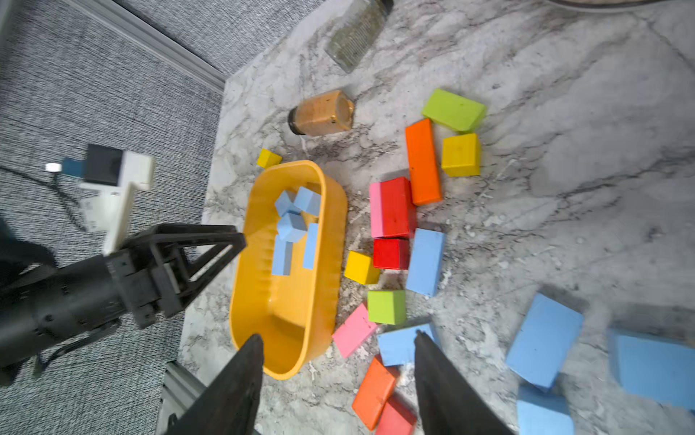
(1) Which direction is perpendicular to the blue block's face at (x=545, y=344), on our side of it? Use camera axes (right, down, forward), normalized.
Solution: x=-0.60, y=-0.20, z=-0.78
